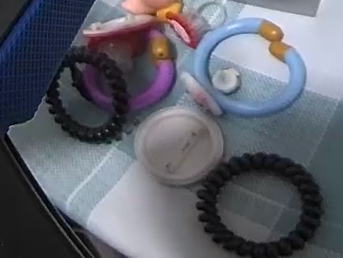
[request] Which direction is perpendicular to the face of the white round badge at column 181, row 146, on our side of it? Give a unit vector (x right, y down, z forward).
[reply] [-0.33, -0.35, -0.88]
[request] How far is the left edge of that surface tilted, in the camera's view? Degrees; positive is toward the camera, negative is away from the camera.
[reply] -19
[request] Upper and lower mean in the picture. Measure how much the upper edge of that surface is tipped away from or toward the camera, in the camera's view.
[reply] Away from the camera by 19°.
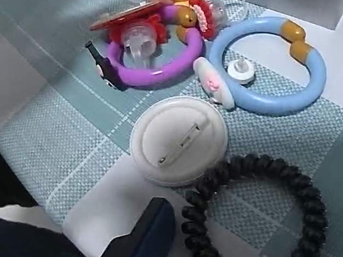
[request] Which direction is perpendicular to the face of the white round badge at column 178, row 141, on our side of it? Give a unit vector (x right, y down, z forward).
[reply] [-0.28, -0.51, -0.81]
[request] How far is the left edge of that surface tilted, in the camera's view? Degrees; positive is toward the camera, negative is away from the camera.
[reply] -18
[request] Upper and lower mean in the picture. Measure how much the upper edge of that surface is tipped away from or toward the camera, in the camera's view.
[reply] Away from the camera by 30°.
